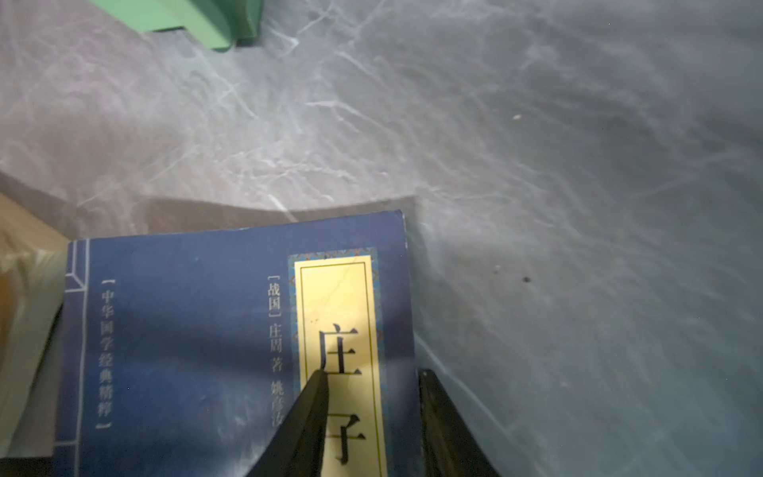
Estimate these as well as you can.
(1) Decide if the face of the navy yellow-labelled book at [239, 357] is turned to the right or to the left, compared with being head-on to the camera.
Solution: left
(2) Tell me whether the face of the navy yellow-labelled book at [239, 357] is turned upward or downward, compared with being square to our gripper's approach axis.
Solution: up
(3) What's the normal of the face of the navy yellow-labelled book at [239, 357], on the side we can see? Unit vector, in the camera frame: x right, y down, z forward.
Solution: [-0.11, -0.08, -0.99]
